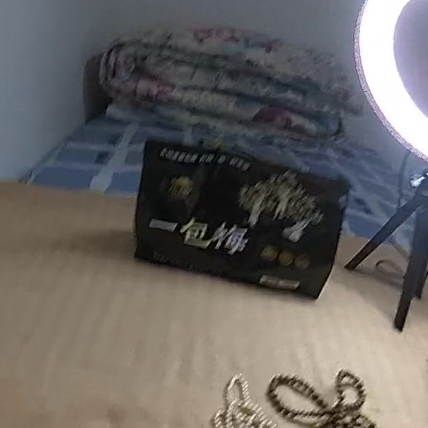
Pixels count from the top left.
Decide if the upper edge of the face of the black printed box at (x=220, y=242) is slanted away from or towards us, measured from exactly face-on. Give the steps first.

Normal (right, down, forward): [-0.02, 0.17, -0.98]
Result: Towards.

